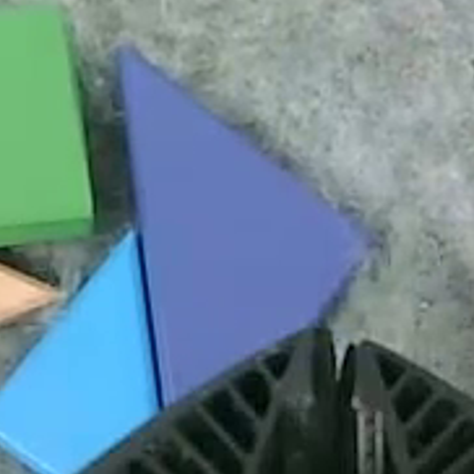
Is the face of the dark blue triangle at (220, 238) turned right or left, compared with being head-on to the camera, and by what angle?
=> right by 2°
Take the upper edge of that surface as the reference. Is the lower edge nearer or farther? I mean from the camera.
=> nearer
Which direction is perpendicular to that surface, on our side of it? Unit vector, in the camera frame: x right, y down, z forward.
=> x=0.05, y=-0.21, z=-0.98
